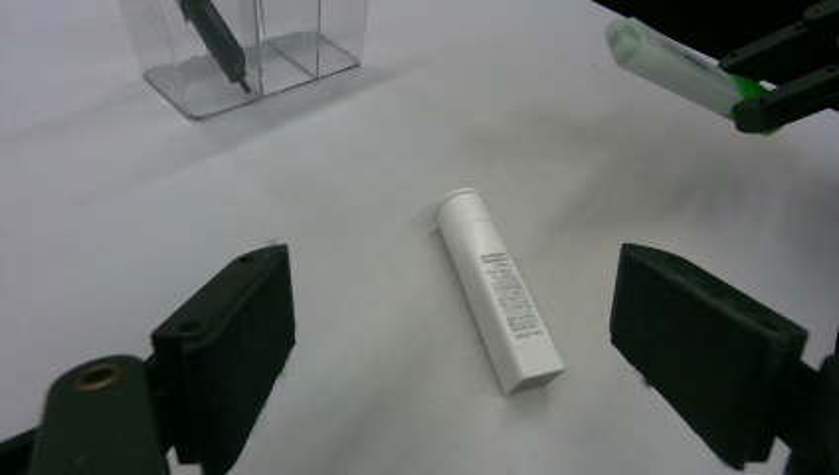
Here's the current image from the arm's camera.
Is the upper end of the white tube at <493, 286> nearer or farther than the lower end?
farther
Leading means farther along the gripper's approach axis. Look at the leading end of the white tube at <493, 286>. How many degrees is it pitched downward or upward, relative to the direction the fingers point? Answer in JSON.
{"direction": "up", "degrees": 39}
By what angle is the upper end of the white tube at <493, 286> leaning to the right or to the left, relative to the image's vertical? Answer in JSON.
{"direction": "left", "degrees": 23}
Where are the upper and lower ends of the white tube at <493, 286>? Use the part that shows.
<452, 192> and <536, 387>
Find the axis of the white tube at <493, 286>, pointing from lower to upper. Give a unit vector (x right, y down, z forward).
(-0.28, -0.80, 0.53)
